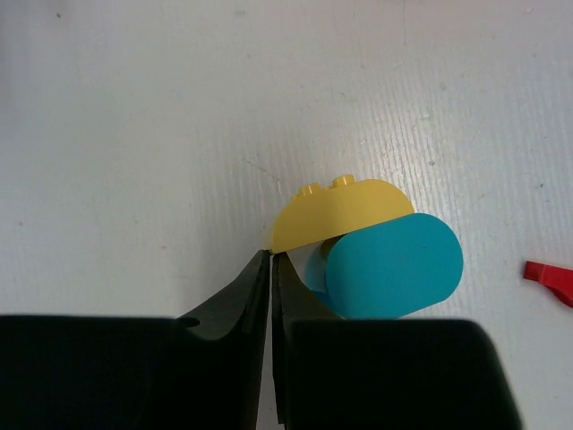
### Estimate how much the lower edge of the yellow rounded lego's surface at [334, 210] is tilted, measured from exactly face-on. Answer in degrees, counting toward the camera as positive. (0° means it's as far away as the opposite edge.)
12

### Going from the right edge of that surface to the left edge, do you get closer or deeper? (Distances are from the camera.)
closer

